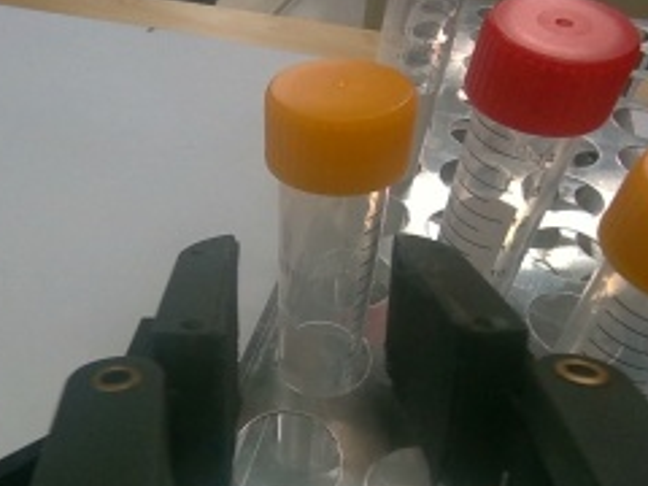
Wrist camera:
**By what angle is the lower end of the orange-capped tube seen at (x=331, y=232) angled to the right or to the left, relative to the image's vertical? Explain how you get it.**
Ends: lower (x=316, y=396); upper (x=346, y=59)
Result: to the left by 5°

